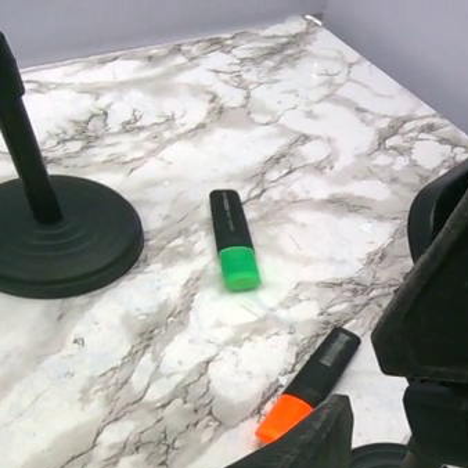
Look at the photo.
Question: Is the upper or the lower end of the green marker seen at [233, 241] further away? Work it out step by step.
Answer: Ends: lower [245, 291]; upper [221, 189]
Axis, upper to lower (right, down, forward): (0.14, 0.68, -0.72)
Result: the upper end

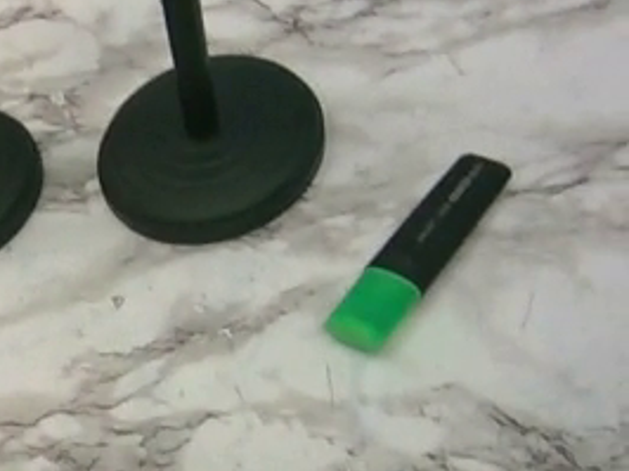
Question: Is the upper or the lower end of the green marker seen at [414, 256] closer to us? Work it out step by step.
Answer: Ends: upper [493, 159]; lower [344, 344]
Axis, lower to upper (right, down, forward): (0.52, -0.69, 0.50)
Result: the lower end

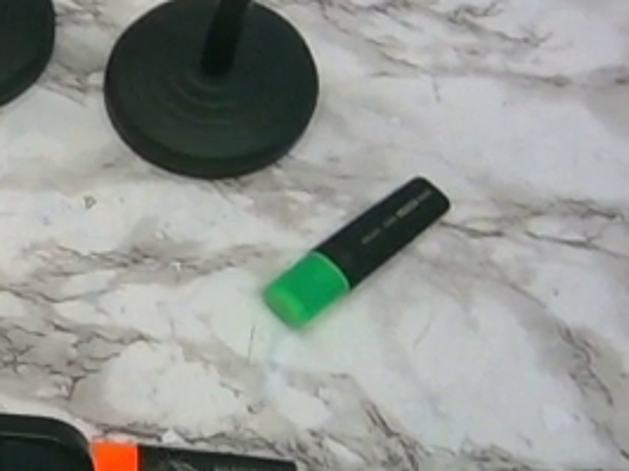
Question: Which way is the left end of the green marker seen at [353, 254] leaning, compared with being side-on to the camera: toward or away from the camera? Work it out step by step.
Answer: Ends: left [275, 315]; right [438, 189]
Axis, right to left (right, down, forward): (-0.66, 0.53, -0.53)
Result: toward the camera

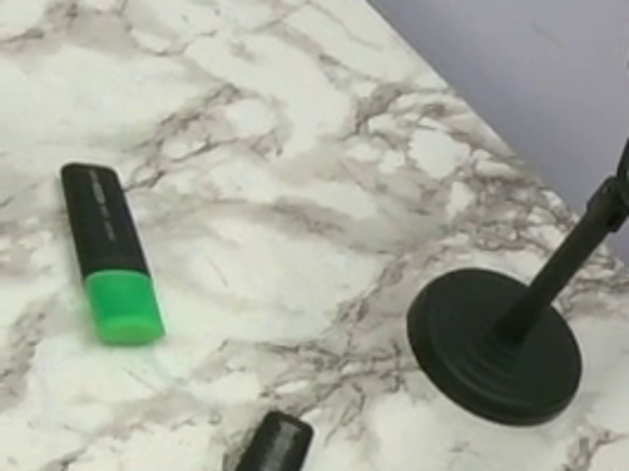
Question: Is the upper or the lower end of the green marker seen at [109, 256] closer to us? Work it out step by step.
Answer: Ends: upper [84, 163]; lower [133, 344]
Axis, lower to upper (right, down, forward): (-0.24, -0.73, 0.64)
Result: the lower end

